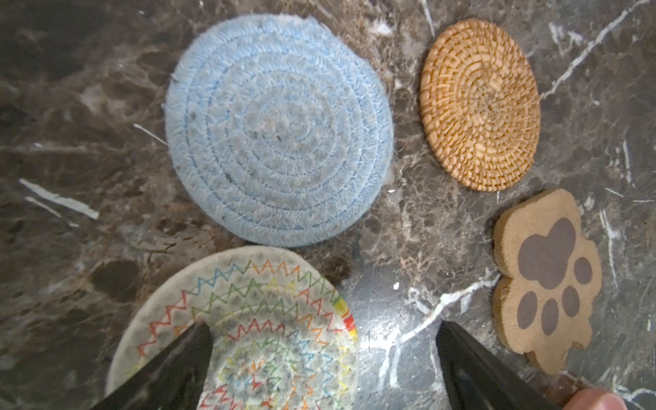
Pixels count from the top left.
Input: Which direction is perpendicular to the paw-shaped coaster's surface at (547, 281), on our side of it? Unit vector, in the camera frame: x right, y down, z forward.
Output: [0.33, -0.01, -0.94]
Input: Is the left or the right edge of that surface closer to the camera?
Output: the left edge
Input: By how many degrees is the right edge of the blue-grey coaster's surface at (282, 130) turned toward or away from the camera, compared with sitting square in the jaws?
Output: away from the camera by 17°
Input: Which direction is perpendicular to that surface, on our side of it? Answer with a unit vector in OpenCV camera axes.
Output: [0.31, -0.03, -0.95]
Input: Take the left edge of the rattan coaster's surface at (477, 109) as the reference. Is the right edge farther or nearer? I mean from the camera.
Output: farther
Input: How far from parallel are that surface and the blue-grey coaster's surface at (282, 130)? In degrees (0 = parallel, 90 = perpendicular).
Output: 1°
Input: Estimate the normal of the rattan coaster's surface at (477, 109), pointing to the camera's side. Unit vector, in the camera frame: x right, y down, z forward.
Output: [0.32, -0.02, -0.95]
